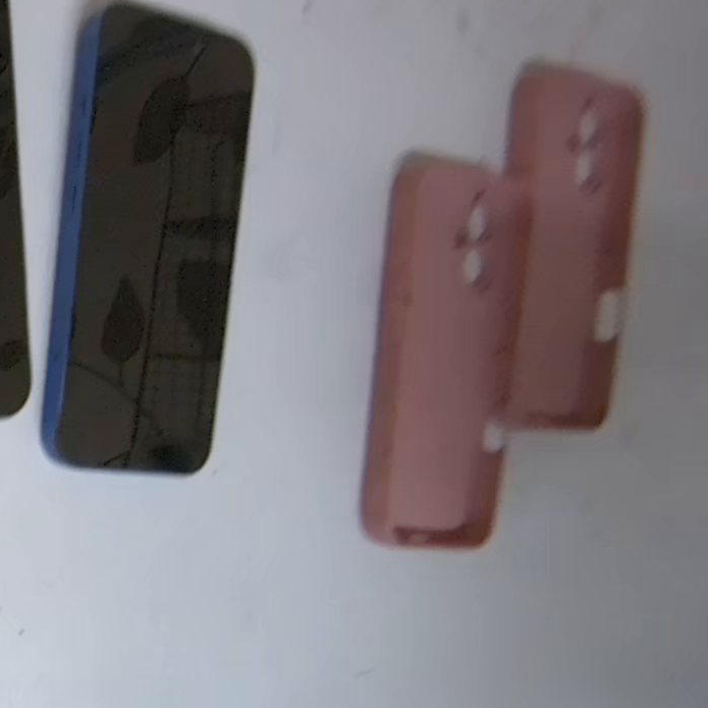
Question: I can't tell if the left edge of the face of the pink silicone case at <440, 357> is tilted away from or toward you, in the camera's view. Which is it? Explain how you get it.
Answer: Normal (right, down, forward): [0.86, 0.00, -0.50]
Result: Toward me.

